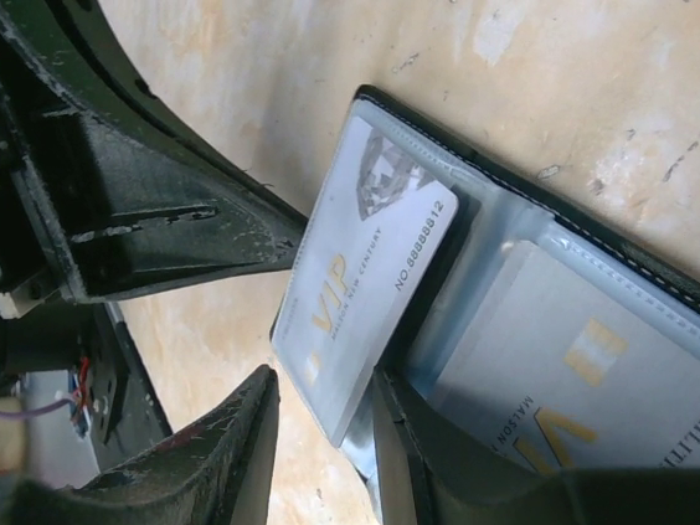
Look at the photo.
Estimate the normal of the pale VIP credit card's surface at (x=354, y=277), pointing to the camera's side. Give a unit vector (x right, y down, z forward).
x=-0.78, y=-0.07, z=-0.62
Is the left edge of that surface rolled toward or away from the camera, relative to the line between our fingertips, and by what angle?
Away from the camera by 53 degrees.
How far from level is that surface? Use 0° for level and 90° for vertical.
1 degree.
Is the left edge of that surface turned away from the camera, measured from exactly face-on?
Yep.
